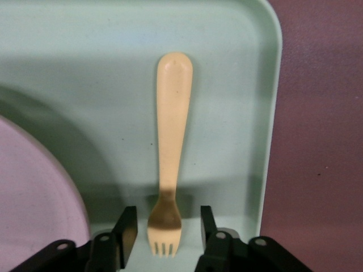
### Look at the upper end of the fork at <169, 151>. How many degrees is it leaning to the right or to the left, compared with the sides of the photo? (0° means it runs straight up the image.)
to the right by 3 degrees

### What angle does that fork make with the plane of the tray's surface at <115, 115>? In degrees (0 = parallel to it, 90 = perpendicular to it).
0 degrees

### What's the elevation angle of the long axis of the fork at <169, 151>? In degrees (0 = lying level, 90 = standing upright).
1 degree

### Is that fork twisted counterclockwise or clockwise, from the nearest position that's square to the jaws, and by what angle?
clockwise by 4 degrees

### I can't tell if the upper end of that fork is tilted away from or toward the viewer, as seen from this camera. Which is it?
toward the viewer

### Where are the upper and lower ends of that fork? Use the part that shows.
<174, 52> and <165, 257>

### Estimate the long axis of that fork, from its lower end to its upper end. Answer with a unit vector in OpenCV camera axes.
[0.06, -0.96, -0.29]

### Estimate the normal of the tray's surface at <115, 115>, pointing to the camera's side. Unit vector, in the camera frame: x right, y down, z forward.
[0.04, 0.29, -0.96]

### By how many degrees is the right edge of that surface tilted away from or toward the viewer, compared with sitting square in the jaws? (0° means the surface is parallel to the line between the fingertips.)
away from the viewer by 2 degrees

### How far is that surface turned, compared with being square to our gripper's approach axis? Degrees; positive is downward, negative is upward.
10

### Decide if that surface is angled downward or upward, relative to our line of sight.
downward

